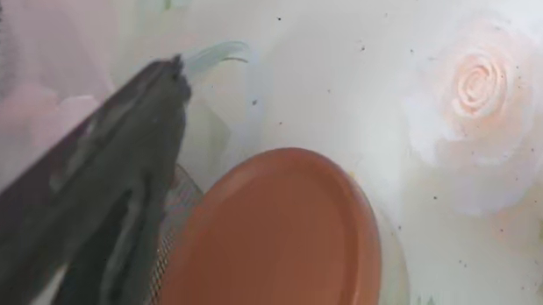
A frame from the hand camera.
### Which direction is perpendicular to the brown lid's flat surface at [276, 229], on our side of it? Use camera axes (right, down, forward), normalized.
[-0.22, -0.34, -0.91]

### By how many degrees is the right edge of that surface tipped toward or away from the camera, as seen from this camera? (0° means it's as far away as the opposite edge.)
13° toward the camera

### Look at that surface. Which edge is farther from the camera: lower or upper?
The upper edge

